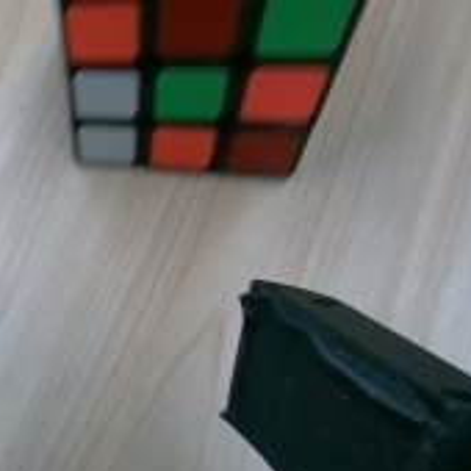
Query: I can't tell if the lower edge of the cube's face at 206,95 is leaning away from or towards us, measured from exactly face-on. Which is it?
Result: away from us
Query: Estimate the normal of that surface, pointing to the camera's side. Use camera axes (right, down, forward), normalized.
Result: [-0.08, 0.82, -0.57]
